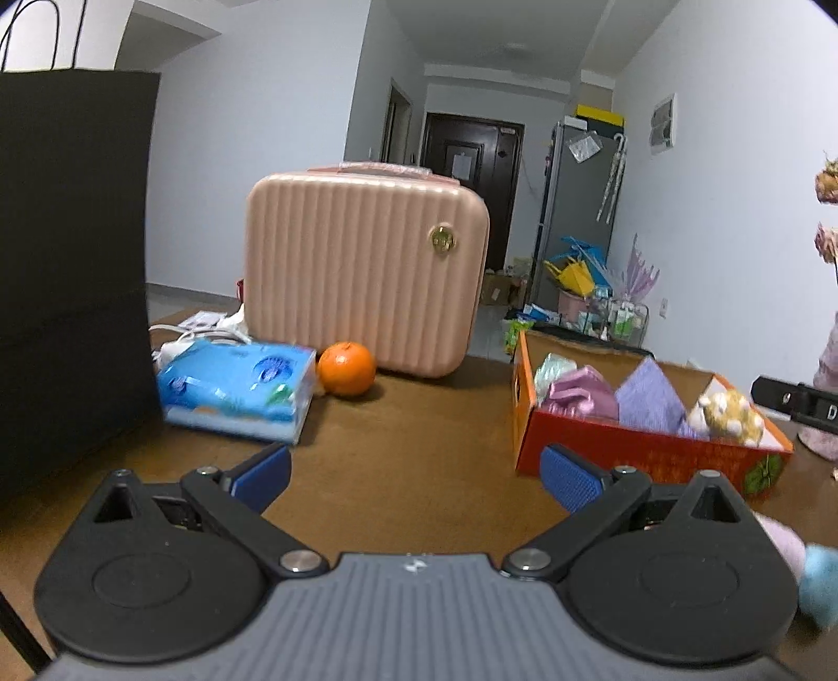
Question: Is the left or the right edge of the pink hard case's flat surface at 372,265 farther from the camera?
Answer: left

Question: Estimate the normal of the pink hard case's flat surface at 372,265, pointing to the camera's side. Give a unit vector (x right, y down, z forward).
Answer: [-0.16, 0.31, -0.94]

